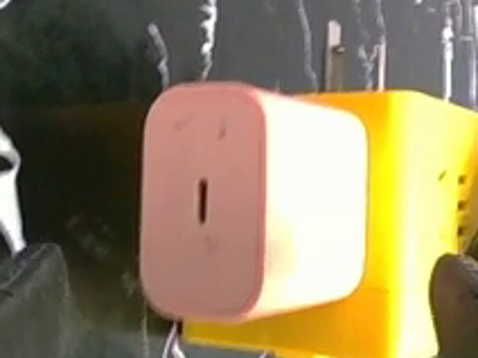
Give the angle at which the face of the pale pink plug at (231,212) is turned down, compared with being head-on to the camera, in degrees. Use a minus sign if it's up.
0
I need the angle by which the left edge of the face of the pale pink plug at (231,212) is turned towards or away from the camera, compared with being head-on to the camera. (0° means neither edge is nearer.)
Away from the camera by 31 degrees.
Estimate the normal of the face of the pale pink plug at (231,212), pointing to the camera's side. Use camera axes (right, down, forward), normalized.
x=-0.51, y=-0.04, z=-0.86
